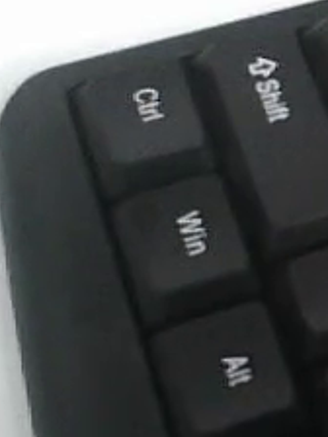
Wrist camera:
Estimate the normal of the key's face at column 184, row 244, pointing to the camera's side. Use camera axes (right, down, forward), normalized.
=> (-0.35, -0.47, -0.81)
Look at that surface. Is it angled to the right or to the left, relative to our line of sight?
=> left
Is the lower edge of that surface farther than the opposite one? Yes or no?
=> no
